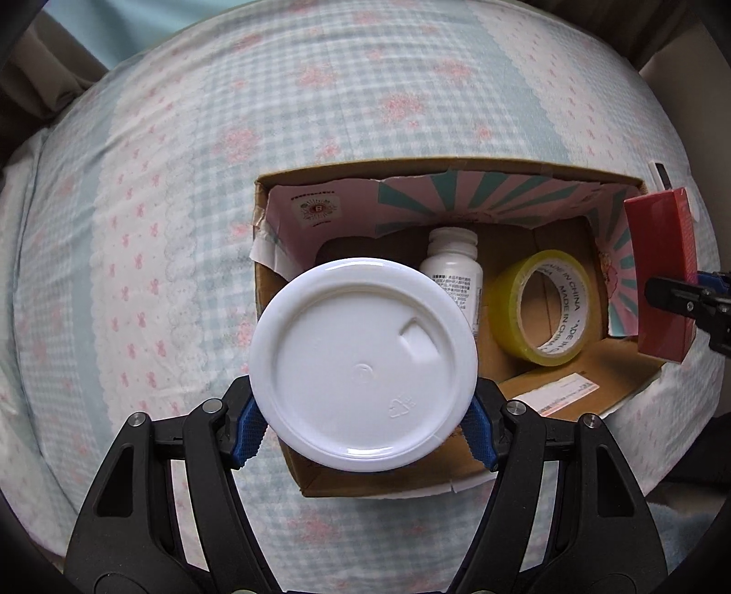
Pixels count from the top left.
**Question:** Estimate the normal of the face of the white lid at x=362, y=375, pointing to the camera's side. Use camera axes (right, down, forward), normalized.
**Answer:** [-0.02, 0.02, -1.00]

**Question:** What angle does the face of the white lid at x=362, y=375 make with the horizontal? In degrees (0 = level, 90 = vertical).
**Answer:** 6 deg

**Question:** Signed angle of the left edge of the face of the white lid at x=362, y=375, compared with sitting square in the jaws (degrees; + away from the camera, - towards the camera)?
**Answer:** 2

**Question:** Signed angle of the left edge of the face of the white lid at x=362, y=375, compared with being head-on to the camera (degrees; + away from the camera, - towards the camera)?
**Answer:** 2

